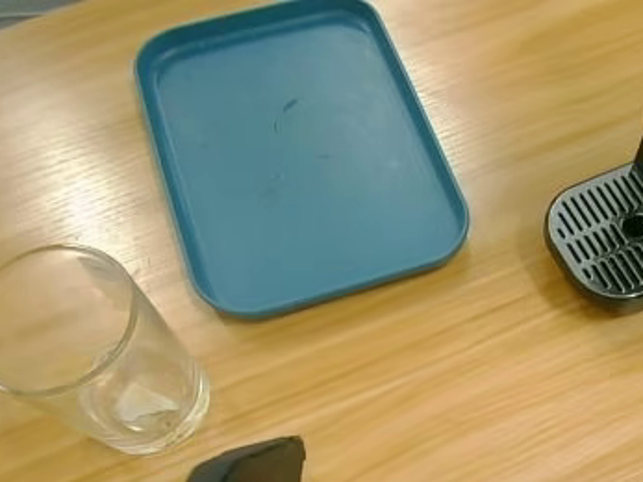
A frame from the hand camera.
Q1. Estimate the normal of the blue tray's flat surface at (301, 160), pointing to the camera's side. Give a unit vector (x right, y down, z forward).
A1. x=-0.17, y=-0.62, z=-0.76

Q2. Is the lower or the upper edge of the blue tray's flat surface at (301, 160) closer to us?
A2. The lower edge

